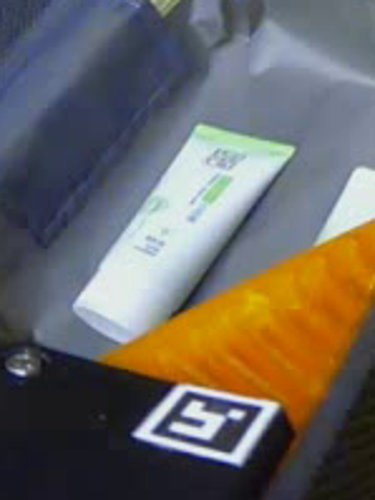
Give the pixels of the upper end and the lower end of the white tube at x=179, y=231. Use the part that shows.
x=257, y=125 and x=106, y=337

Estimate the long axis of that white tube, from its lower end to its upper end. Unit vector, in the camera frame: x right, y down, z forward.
x=0.50, y=-0.79, z=0.36

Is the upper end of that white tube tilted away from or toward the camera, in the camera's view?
Away from the camera.

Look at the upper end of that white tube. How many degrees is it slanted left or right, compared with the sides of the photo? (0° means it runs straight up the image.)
35 degrees right.

